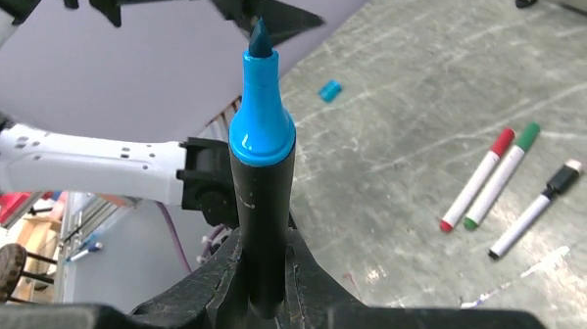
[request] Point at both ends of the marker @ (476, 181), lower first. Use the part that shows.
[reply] (443, 230) and (511, 129)
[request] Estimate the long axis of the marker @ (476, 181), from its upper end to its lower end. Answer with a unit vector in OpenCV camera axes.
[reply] (-0.57, 0.81, -0.13)
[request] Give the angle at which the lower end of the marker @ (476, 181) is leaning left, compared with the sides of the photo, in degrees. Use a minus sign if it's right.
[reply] 34
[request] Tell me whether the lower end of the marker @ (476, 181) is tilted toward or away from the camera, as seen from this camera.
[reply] toward the camera
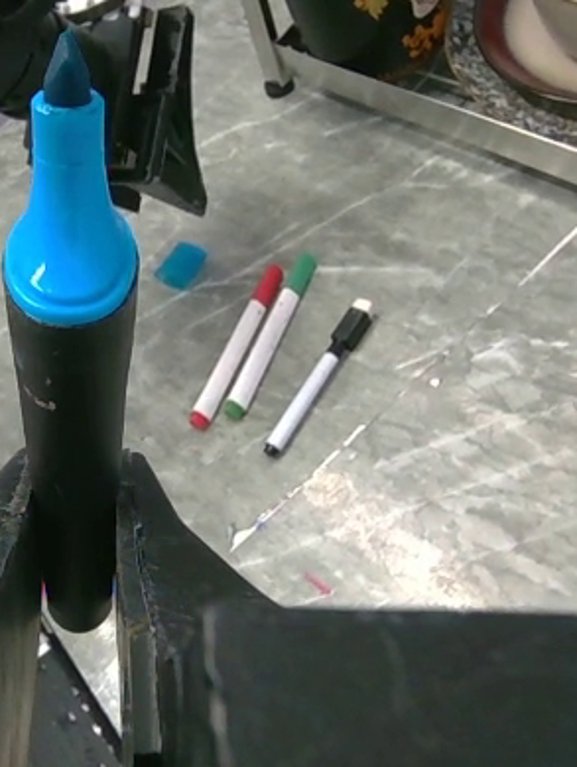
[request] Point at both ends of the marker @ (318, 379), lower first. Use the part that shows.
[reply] (267, 454) and (370, 302)
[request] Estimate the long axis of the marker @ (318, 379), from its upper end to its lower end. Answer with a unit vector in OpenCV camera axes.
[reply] (-0.53, 0.79, -0.30)
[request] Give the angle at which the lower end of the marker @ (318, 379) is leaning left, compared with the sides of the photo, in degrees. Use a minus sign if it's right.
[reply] 34
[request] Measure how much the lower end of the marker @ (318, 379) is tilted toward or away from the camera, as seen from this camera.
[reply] 19° toward the camera
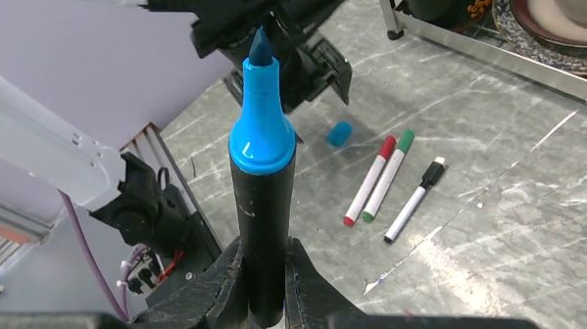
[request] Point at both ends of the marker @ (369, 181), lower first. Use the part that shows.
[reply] (346, 225) and (393, 137)
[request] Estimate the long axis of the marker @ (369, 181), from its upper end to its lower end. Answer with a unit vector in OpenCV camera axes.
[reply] (-0.49, 0.82, -0.31)
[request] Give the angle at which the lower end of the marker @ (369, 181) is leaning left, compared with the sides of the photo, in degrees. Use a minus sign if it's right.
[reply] 28
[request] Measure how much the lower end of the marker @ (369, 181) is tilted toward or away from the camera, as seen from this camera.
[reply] 22° toward the camera
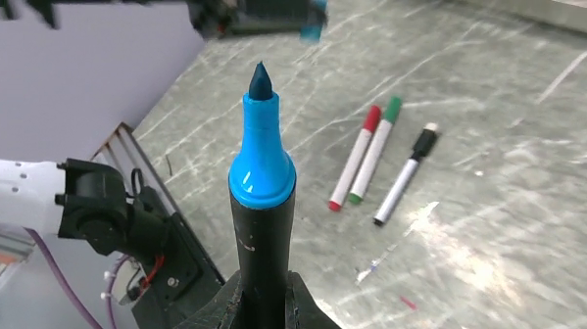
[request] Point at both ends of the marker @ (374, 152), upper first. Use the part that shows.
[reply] (398, 97) and (352, 202)
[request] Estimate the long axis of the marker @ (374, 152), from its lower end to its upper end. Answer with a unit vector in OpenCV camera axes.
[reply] (0.41, -0.86, 0.30)
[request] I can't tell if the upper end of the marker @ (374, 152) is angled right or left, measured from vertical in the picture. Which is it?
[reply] right
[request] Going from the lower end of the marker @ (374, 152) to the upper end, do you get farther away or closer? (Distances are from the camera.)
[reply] farther away
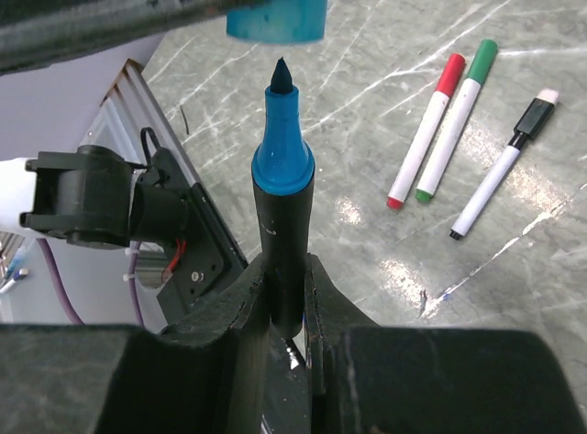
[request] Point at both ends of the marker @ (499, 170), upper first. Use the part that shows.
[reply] (553, 90) and (453, 238)
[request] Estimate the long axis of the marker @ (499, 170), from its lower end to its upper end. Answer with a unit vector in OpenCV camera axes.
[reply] (0.48, -0.85, -0.23)
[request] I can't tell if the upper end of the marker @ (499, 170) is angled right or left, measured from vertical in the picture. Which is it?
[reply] right
